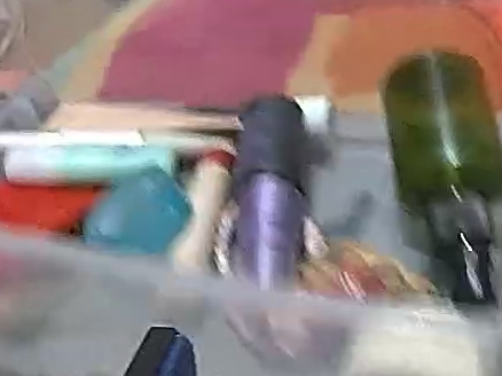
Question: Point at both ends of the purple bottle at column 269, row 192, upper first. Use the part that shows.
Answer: column 277, row 96 and column 262, row 289

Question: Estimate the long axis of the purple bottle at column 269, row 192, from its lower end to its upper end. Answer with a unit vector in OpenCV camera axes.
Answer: x=0.08, y=-0.84, z=0.54

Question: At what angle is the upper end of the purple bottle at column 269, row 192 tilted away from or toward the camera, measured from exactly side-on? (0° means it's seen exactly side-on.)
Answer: Away from the camera by 33°

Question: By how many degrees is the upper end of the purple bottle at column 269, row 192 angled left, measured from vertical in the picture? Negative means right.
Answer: -4

